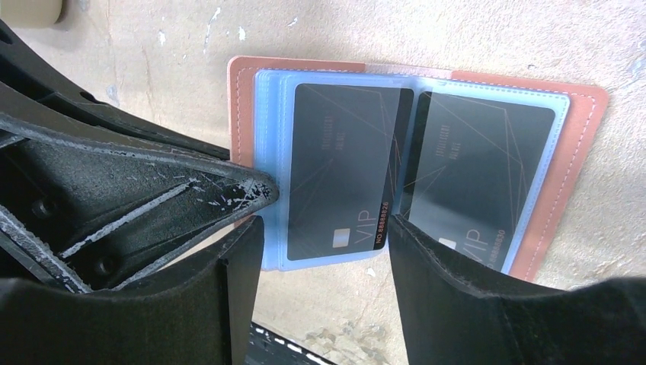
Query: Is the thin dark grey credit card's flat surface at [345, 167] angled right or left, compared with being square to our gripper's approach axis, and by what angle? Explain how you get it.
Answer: Normal (right, down, forward): (0.32, 0.37, -0.87)
Fingers: (0.01, -0.77, 0.64)
Result: 22° right
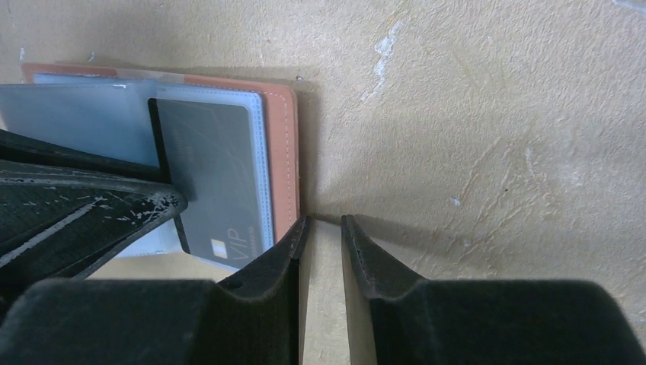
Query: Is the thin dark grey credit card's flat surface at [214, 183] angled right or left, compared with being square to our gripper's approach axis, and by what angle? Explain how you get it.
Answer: Normal (right, down, forward): (-0.30, 0.40, -0.87)
Fingers: (0.01, -0.77, 0.64)
Result: 18° left
